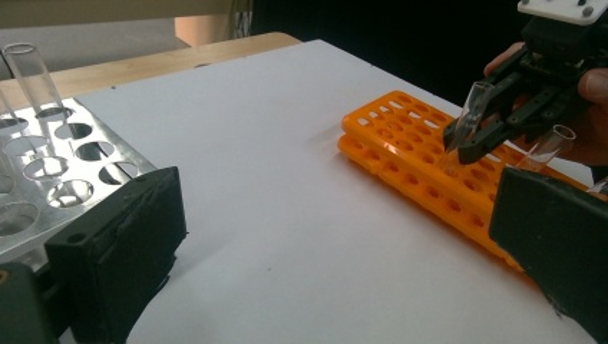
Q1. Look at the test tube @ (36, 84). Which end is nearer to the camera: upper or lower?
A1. upper

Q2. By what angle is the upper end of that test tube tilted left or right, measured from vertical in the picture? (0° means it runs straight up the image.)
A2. 27° left

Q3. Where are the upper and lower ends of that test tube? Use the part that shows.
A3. (16, 43) and (54, 120)

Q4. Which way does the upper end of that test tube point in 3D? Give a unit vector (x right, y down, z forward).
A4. x=0.17, y=-0.70, z=-0.70

